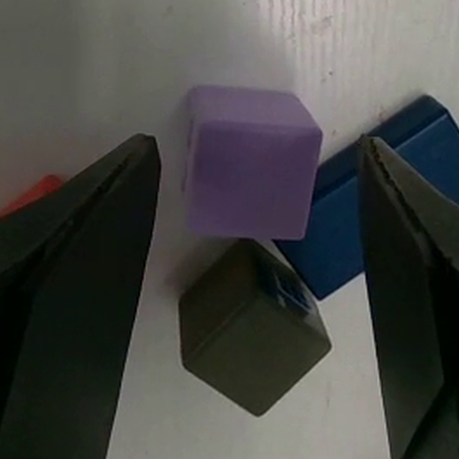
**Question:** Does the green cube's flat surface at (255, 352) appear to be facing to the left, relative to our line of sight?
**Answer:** No

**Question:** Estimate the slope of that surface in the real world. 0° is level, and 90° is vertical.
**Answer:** 2°

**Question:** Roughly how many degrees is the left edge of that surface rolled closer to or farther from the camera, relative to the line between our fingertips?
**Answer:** 12° closer

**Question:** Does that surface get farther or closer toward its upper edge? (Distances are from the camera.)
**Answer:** Closer

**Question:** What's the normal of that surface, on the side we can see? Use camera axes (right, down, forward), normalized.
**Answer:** x=0.14, y=0.45, z=-0.88

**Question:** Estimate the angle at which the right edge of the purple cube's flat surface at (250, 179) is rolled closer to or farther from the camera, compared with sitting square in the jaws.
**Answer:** 10° farther

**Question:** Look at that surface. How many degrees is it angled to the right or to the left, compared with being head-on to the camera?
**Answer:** 8° right

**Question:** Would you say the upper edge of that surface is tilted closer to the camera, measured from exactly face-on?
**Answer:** Yes

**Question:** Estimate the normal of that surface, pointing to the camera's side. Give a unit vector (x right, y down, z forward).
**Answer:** x=0.10, y=0.45, z=-0.89

